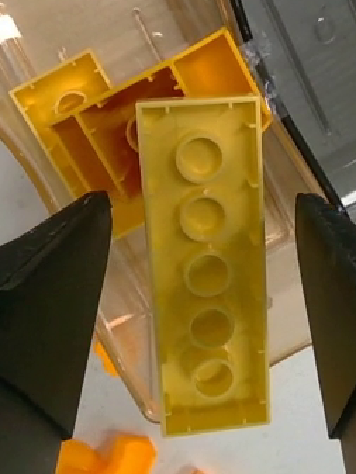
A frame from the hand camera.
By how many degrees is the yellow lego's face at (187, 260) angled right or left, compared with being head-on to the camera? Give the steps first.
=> Normal (right, down, forward): (0.07, 0.35, -0.93)
Result: 6° right
